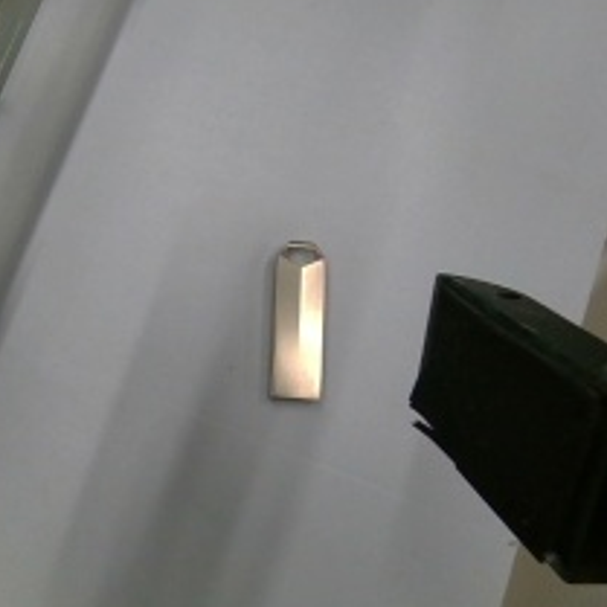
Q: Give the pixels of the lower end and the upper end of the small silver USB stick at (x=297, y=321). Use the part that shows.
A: (x=296, y=401) and (x=299, y=242)
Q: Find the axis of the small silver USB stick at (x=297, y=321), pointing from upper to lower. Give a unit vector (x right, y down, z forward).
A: x=-0.01, y=0.99, z=-0.16
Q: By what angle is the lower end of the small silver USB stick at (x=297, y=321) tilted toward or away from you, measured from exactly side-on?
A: toward me by 8°
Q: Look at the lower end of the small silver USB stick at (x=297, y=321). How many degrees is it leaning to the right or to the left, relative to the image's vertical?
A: to the left by 1°
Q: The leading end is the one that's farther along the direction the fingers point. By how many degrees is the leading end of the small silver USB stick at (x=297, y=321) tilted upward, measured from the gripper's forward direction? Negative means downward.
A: 64
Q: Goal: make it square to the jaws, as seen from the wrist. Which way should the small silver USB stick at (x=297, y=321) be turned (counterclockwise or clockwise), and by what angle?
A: turn it counterclockwise by 3°
